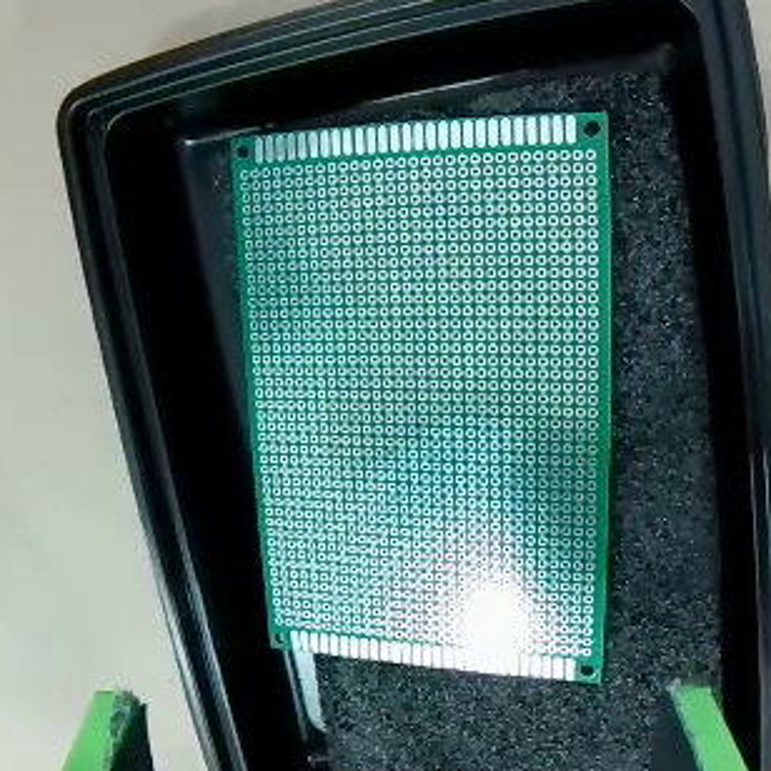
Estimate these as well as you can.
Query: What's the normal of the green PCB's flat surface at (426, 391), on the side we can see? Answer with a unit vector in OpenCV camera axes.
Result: [-0.31, 0.19, -0.93]
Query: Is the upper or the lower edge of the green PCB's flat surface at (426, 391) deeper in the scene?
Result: lower
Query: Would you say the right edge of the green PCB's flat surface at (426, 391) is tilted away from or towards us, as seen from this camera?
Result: towards
